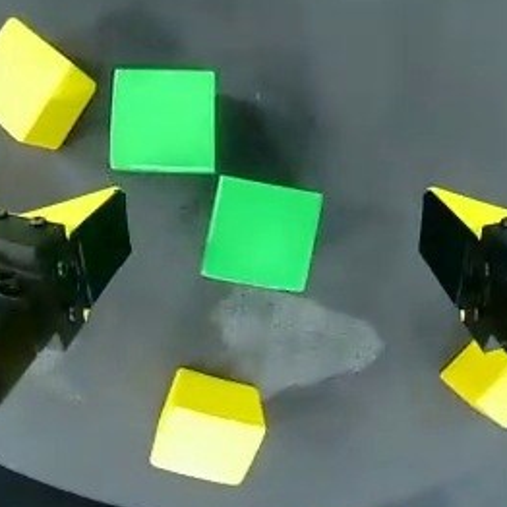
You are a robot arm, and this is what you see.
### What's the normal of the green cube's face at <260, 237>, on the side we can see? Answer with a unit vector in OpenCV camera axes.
[0.07, 0.18, -0.98]

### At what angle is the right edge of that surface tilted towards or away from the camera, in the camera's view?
away by 5°

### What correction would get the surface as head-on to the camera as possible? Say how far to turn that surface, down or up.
turn it up by 8°

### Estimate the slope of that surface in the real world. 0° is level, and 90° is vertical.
1°

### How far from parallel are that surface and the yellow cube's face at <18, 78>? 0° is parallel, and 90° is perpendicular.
2°

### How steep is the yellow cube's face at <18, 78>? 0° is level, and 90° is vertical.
3°

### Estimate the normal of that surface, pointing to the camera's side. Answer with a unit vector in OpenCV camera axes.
[0.09, 0.15, -0.98]

